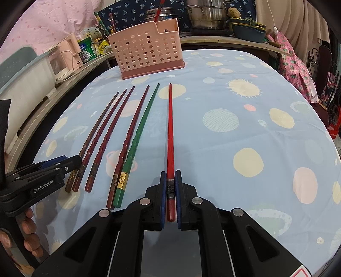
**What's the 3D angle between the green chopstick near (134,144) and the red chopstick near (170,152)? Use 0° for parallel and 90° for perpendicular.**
8°

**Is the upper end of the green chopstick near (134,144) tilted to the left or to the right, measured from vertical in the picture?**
to the right

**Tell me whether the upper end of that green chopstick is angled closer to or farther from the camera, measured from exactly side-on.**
farther from the camera

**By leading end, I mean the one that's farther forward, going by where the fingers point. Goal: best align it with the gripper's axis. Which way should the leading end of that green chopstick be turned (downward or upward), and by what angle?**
turn it 37° downward

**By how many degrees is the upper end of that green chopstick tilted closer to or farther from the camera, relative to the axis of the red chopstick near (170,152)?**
6° closer to the camera

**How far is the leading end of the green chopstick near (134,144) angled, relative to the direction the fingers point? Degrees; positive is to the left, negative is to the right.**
-8

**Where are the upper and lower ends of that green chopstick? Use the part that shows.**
(159,83) and (115,207)

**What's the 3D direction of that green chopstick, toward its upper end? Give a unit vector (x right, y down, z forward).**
[0.12, -0.76, 0.64]

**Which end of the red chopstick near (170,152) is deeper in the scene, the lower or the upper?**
the upper end

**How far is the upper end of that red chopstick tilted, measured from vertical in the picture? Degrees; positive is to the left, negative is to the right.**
0

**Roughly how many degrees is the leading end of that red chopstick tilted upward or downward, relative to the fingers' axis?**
33° upward

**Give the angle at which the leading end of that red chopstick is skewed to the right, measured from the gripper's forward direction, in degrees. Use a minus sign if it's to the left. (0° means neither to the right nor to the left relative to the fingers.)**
-1

